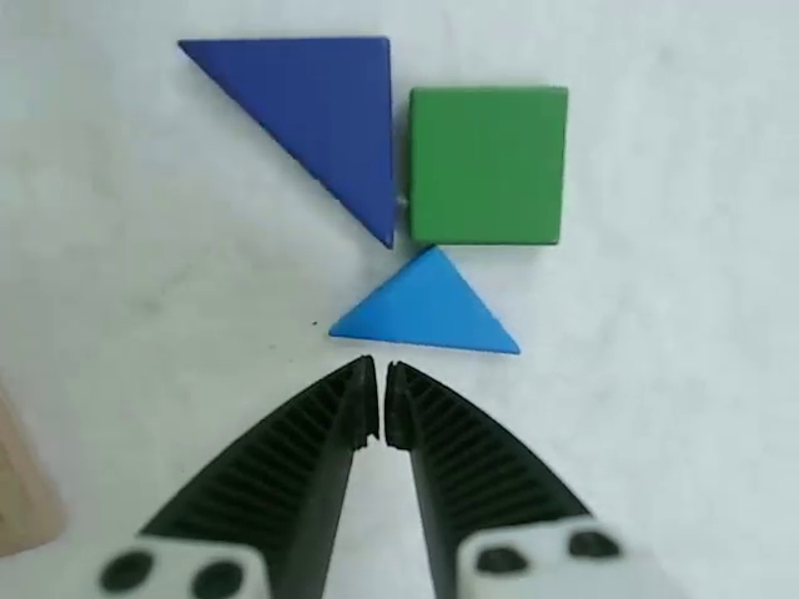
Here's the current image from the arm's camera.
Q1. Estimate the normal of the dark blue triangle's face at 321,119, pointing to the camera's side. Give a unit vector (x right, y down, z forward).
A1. [-0.06, 0.21, -0.98]

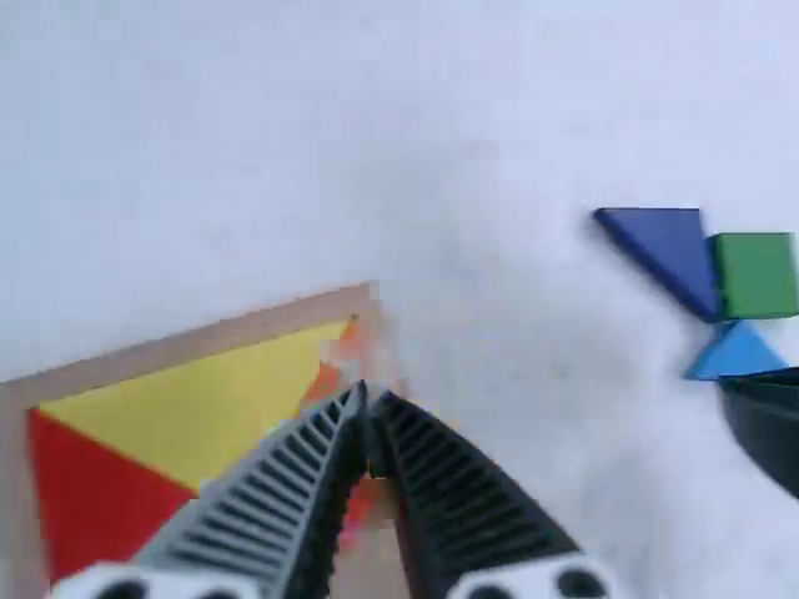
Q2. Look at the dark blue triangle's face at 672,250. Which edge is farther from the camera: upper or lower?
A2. upper

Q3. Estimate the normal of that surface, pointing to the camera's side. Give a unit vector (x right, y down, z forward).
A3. [0.18, -0.22, -0.96]

